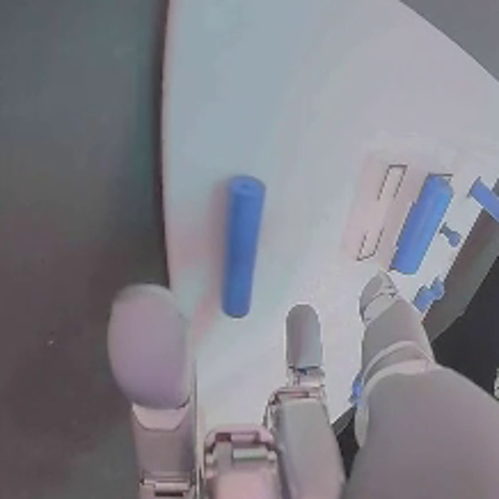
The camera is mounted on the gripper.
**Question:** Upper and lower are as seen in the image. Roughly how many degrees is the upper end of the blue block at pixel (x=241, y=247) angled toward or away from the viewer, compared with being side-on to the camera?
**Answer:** 33 degrees toward the viewer.

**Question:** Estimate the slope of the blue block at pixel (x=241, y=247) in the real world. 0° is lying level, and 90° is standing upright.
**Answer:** 2 degrees.

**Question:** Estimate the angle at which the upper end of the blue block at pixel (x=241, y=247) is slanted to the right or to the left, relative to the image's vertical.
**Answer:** 5 degrees to the right.

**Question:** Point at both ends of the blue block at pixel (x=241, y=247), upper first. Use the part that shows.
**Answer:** (x=248, y=177) and (x=236, y=317)

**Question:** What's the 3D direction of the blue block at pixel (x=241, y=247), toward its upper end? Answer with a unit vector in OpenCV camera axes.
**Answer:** x=0.10, y=-0.84, z=-0.54

